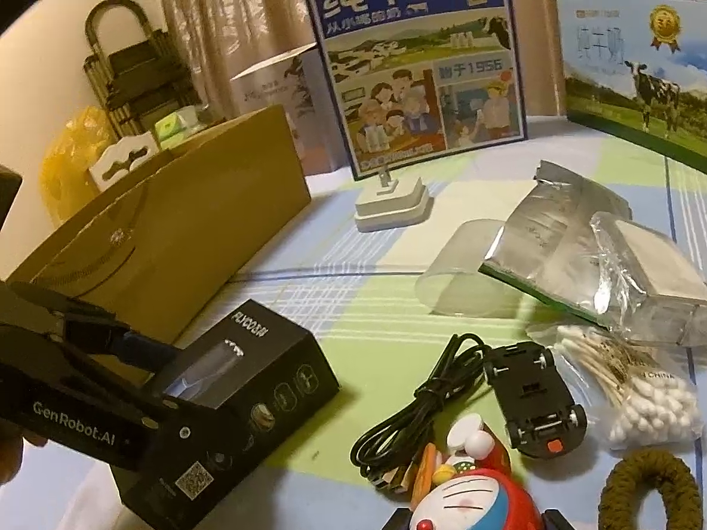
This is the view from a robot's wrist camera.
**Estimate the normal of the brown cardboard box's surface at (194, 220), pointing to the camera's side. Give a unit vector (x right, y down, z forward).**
x=0.86, y=0.01, z=-0.51

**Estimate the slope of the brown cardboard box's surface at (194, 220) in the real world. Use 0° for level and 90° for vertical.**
88°

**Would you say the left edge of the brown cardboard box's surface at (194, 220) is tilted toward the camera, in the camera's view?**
yes

